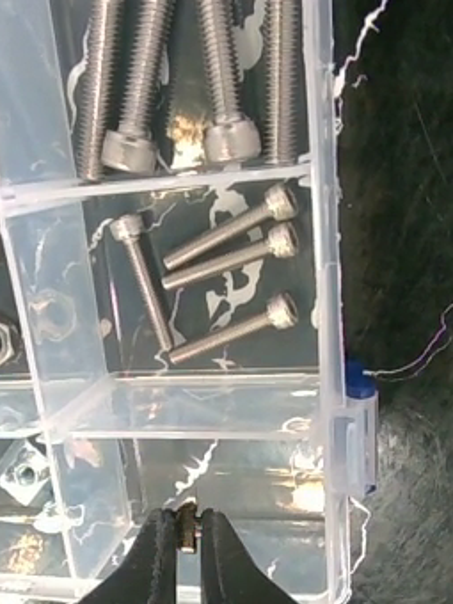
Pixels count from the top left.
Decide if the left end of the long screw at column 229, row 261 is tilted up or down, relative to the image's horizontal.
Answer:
down
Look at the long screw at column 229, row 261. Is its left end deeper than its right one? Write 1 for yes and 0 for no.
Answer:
1
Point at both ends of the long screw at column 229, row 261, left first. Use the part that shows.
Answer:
column 163, row 285 and column 296, row 237
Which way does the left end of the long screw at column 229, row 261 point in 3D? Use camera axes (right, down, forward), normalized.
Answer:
[-0.89, 0.30, 0.34]
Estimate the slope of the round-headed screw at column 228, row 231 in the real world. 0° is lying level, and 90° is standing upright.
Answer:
2°
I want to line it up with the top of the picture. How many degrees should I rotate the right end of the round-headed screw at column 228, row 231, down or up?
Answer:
turn it down by 28°
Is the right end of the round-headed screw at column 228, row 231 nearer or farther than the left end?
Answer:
nearer
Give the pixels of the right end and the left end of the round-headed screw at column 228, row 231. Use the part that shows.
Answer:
column 294, row 196 and column 164, row 265
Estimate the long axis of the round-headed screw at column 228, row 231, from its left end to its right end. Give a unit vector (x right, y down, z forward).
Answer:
[0.85, -0.40, -0.33]
